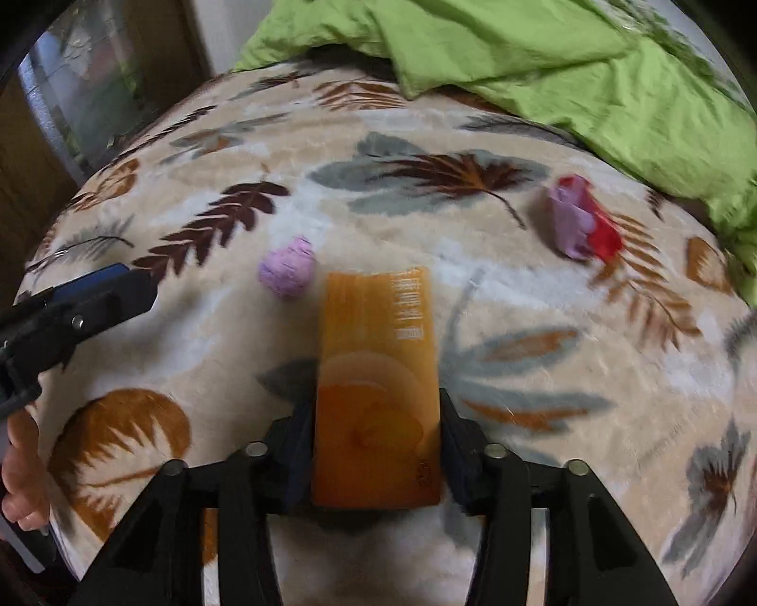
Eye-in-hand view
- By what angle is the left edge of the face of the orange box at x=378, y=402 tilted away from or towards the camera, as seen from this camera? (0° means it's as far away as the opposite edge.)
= away by 2 degrees
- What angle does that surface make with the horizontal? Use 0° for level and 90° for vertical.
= 3 degrees
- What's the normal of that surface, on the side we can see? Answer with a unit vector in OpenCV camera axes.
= x=-0.04, y=-0.45, z=-0.89
